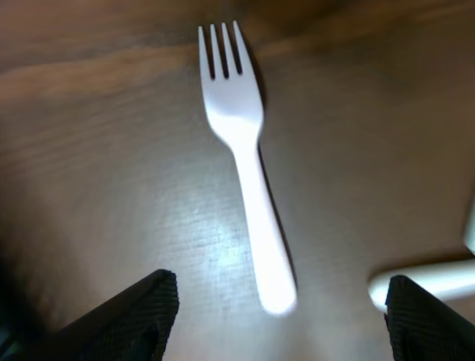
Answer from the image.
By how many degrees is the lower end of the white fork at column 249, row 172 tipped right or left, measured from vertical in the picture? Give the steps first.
Ends: lower column 282, row 315; upper column 215, row 24
Result: 13 deg right
